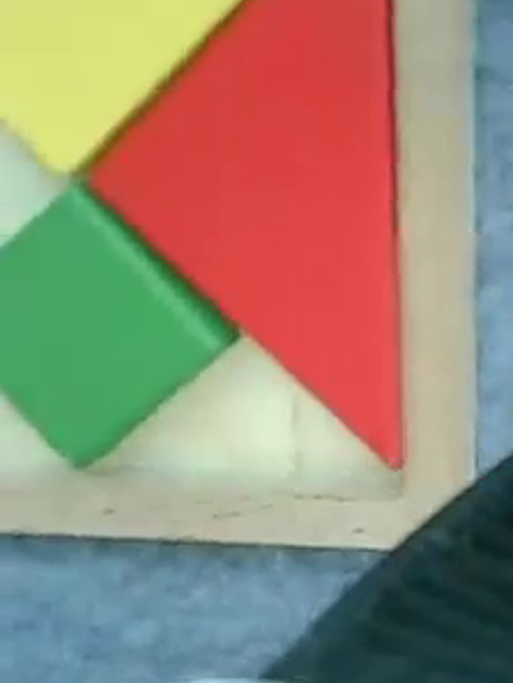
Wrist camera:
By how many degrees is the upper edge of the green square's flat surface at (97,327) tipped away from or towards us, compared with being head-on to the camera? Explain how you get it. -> Normal (right, down, forward): [-0.45, 0.29, -0.84]
Result: 19° towards us
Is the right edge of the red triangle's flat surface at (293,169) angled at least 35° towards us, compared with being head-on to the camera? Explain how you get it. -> Normal (right, down, forward): [-0.43, 0.30, -0.85]
Result: no
